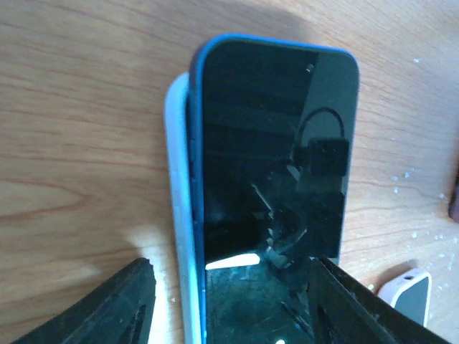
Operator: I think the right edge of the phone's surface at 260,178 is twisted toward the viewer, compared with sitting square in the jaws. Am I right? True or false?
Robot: False
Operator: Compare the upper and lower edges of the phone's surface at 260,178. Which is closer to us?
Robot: Upper
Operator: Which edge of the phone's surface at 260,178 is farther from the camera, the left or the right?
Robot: Right
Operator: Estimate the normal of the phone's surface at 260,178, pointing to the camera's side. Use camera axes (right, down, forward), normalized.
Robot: x=0.49, y=0.19, z=-0.85
